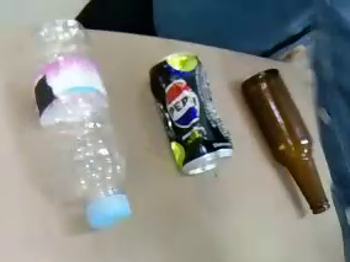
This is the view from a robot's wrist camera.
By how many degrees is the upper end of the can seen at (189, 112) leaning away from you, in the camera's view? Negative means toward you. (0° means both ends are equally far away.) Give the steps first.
Ends: upper (169, 55); lower (209, 170)
Axis, lower to upper (right, down, forward): (-0.30, -0.90, 0.33)
Result: 21
